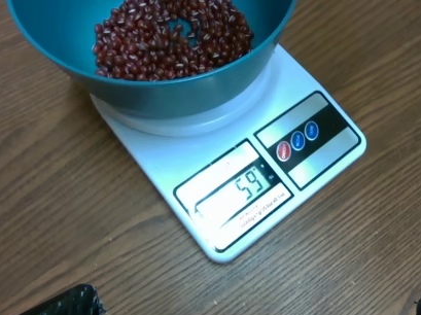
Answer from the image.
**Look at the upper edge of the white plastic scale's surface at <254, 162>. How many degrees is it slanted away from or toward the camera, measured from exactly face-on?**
away from the camera by 20 degrees

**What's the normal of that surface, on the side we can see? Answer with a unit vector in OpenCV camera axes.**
[-0.02, -0.35, -0.93]

